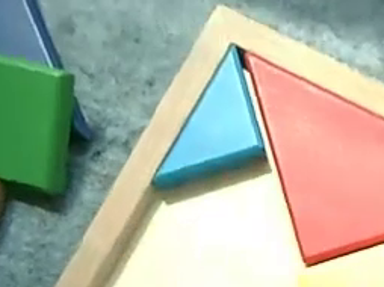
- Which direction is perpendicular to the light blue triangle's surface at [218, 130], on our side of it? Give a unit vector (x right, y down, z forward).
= (-0.28, -0.39, -0.88)
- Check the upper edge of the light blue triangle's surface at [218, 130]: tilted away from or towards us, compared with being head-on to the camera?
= away
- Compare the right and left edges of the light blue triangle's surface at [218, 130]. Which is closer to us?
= right
